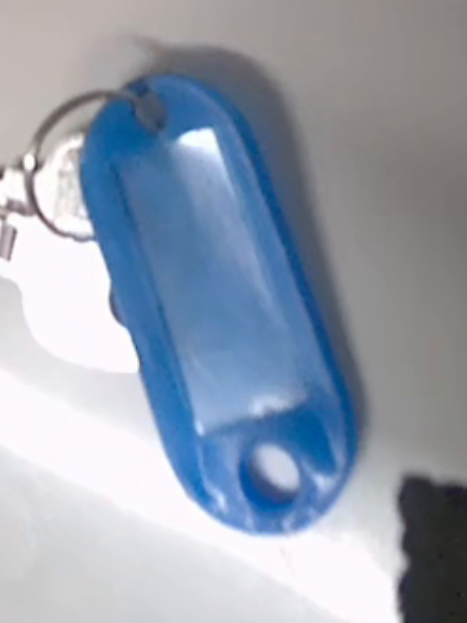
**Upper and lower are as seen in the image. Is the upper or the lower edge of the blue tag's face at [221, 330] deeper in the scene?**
the lower edge

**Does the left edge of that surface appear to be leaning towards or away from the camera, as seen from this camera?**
away from the camera

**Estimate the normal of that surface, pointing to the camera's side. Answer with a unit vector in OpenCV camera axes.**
(-0.23, 0.32, -0.92)

